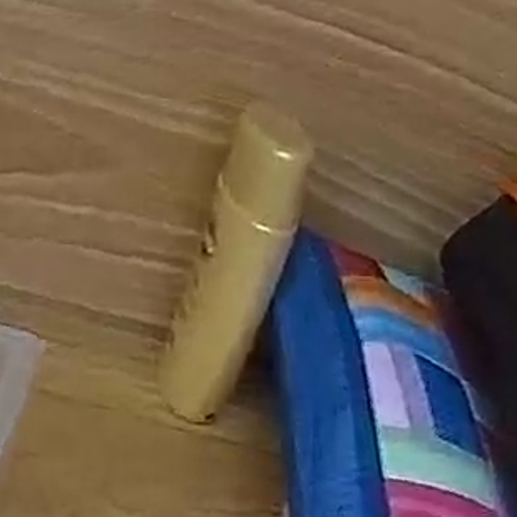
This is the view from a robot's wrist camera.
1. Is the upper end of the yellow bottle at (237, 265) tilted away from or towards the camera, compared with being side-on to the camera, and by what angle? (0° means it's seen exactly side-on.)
28° towards.
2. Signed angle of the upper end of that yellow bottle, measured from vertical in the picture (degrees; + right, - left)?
18
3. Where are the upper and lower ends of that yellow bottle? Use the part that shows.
(283, 111) and (182, 417)
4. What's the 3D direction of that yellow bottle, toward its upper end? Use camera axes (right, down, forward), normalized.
x=0.32, y=-0.83, z=-0.45
